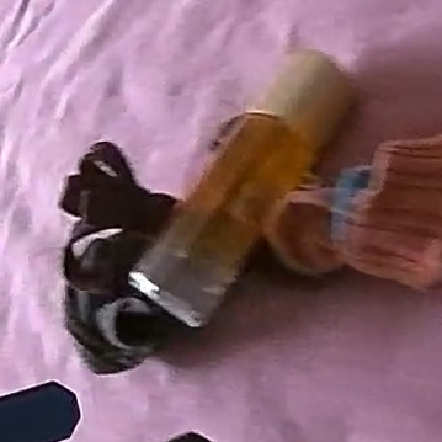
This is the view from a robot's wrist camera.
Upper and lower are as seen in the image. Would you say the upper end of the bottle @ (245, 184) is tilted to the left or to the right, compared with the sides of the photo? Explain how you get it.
Ends: upper (333, 61); lower (163, 310)
Result: right

